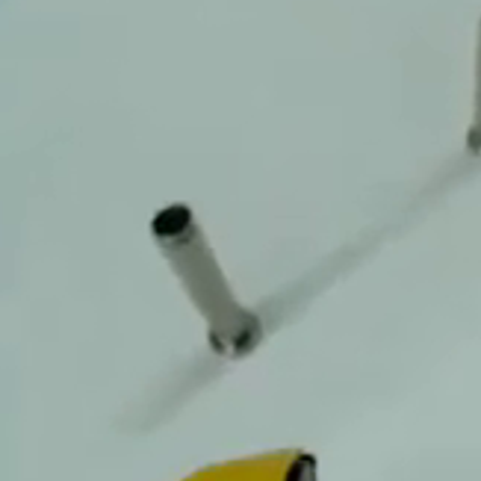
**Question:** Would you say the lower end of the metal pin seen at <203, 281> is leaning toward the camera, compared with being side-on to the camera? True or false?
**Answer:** false

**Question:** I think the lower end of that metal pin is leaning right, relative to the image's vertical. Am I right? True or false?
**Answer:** true

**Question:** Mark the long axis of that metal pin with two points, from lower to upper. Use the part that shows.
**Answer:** <246, 349> and <163, 210>

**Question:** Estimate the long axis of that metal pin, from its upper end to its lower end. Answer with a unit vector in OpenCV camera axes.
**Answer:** [0.27, 0.58, 0.77]

